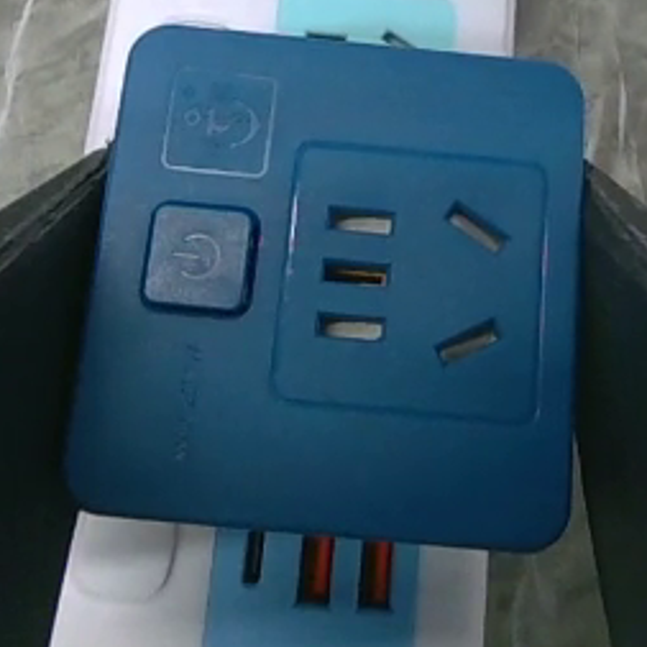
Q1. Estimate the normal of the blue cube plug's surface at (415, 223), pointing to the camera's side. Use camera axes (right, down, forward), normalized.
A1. (-0.02, -0.06, -1.00)

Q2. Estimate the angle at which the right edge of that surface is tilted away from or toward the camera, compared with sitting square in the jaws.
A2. 2° away from the camera

